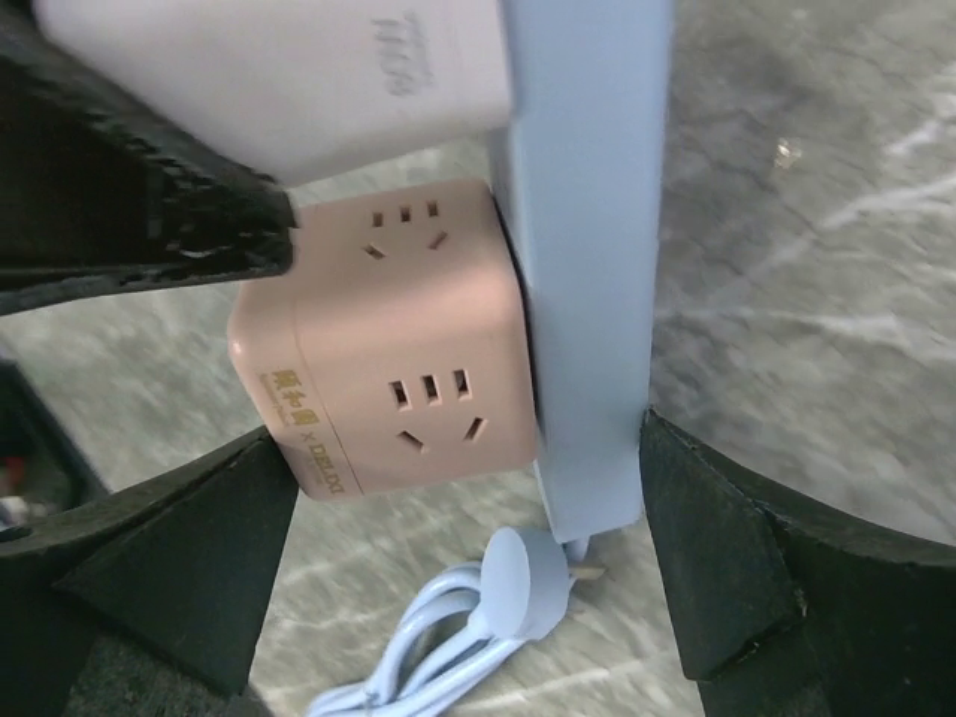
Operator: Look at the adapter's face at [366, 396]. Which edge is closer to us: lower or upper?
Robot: Upper
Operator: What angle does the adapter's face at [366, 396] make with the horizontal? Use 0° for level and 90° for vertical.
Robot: 46 degrees
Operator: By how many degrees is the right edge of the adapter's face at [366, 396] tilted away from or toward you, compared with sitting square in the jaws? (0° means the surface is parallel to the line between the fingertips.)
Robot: Away by 6 degrees
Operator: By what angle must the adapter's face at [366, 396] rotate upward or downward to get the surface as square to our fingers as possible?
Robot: Turn it down by 10 degrees
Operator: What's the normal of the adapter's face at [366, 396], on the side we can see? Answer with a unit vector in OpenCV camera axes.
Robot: [0.08, 0.65, -0.76]
